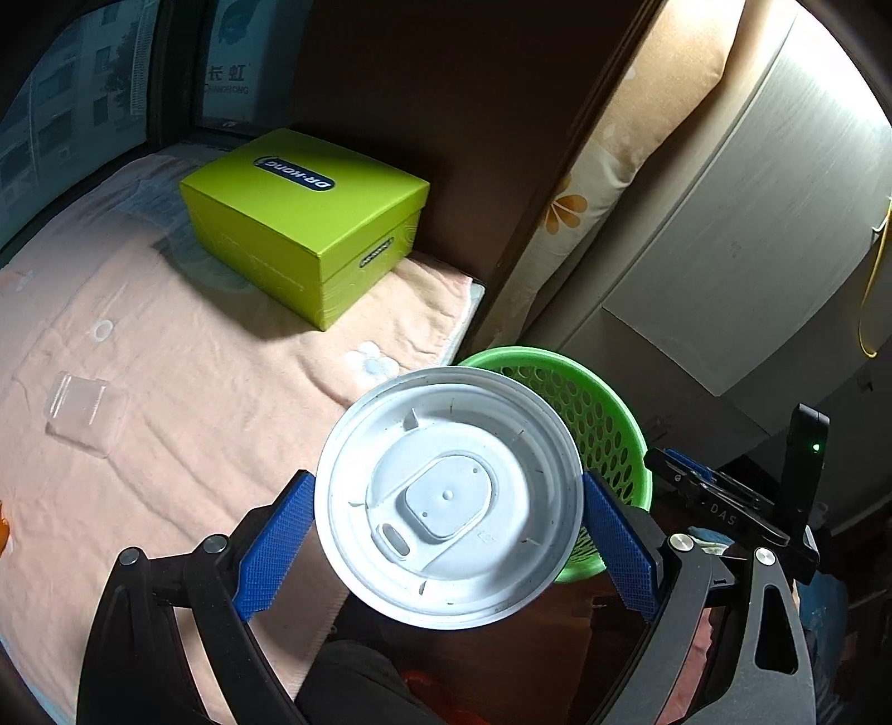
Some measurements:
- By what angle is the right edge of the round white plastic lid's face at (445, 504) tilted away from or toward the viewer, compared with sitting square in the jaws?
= Away from the viewer by 1 degree.
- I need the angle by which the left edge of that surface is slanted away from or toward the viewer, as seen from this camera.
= Toward the viewer by 2 degrees.
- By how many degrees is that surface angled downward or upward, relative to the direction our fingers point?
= Upward by 42 degrees.
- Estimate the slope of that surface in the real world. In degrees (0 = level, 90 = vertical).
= 17 degrees.
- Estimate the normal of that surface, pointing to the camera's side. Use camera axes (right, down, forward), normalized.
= (0.04, -0.48, -0.87)
